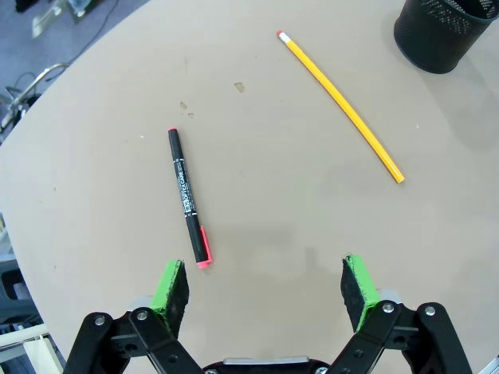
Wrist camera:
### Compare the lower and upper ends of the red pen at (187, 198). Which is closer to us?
Lower.

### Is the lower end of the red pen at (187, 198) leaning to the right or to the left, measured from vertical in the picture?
Right.

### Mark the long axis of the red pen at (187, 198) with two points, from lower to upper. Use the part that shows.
(206, 267) and (171, 128)

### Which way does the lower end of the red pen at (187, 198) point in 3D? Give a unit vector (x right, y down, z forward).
(0.28, 0.95, -0.16)

